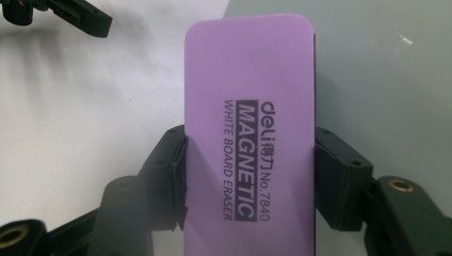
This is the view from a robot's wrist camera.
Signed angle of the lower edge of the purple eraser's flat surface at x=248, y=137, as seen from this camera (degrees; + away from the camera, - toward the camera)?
4
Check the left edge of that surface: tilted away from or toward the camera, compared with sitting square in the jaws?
away
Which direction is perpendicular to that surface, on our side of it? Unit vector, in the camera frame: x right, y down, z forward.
(-0.19, 0.02, -0.98)
